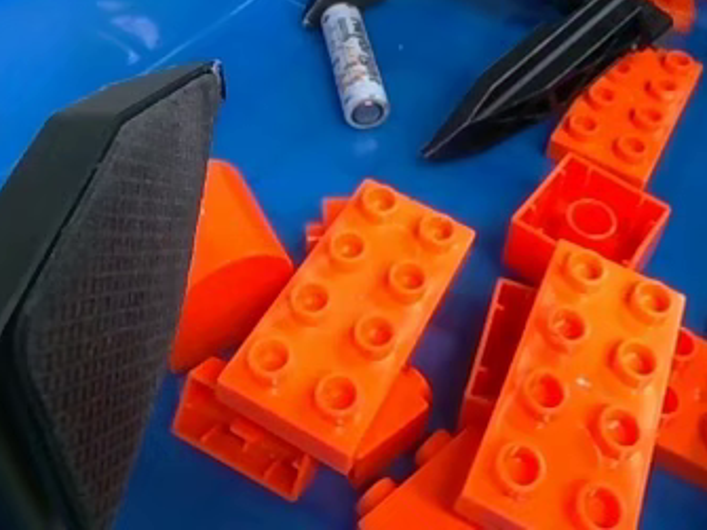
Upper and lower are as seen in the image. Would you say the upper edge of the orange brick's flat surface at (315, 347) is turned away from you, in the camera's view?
Yes.
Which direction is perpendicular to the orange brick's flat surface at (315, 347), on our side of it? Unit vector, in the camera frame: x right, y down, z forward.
[0.08, -0.54, -0.83]
